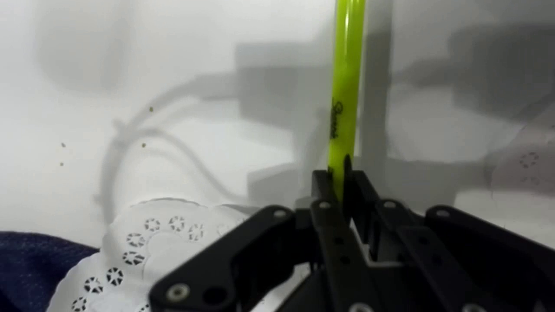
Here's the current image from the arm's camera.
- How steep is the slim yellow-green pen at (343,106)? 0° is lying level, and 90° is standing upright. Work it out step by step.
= Ends: upper (353,0); lower (334,202)
Axis, lower to upper (right, down, forward): x=0.03, y=-0.95, z=-0.31
Up: x=-0.08, y=0.41, z=-0.91
Result: 6 degrees
